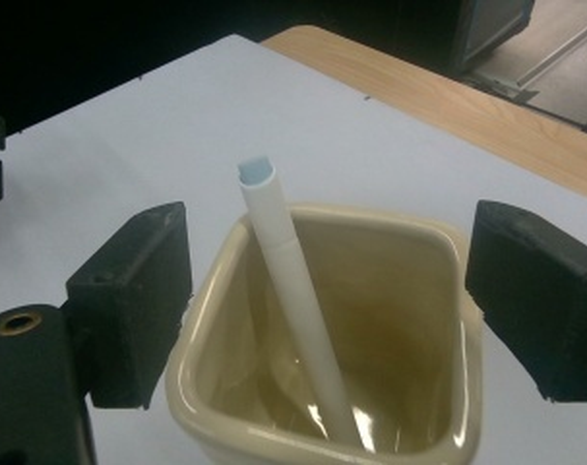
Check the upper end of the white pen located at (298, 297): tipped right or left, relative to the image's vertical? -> Left
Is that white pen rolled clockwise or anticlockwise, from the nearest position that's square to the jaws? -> Anticlockwise
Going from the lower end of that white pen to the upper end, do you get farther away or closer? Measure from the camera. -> Closer
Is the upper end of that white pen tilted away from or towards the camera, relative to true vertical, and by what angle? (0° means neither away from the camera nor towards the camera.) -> 33 degrees away
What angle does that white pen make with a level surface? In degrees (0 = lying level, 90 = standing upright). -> 55 degrees
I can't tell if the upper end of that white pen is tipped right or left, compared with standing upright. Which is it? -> Left
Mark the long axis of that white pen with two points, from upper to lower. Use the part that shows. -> (251, 158) and (349, 450)
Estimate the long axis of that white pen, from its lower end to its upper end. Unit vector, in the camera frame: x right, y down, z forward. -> (-0.29, -0.91, -0.28)
